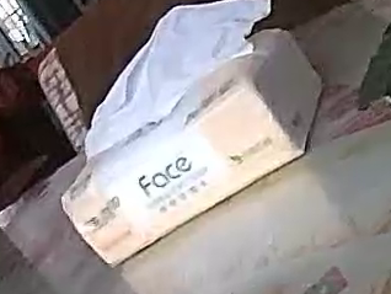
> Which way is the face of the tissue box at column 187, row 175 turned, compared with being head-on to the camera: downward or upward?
Downward.
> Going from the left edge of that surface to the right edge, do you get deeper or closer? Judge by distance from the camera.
Closer.
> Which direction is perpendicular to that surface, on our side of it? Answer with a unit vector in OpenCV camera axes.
x=-0.27, y=0.45, z=-0.85
